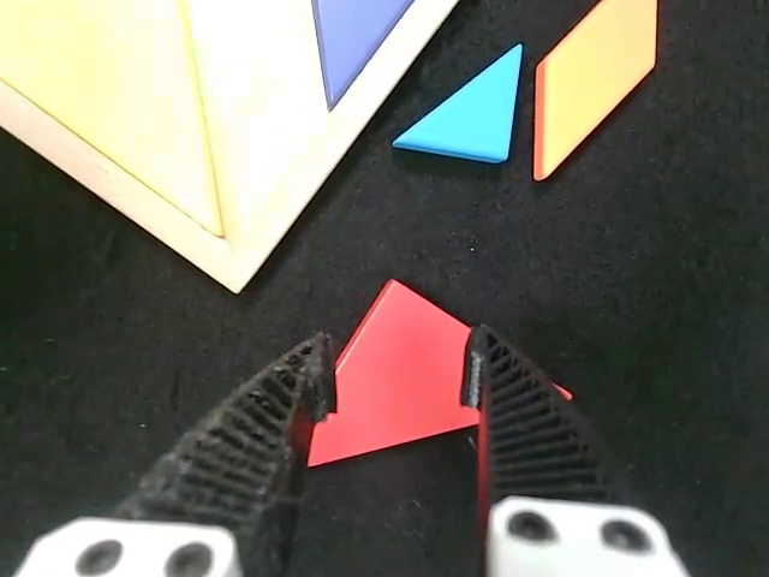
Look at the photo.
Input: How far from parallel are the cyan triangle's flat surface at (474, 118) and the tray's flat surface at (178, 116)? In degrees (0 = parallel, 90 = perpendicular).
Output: 1 degree
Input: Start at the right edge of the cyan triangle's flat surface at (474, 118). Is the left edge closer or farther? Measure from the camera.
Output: closer
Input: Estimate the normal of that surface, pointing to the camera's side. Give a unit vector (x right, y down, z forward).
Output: (0.11, 0.08, -0.99)
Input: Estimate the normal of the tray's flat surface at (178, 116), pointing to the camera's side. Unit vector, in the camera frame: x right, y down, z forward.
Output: (0.14, 0.08, -0.99)
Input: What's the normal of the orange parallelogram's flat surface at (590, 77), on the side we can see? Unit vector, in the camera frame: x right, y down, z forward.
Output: (0.13, 0.13, -0.98)
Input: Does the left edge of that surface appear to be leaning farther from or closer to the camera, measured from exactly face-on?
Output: closer
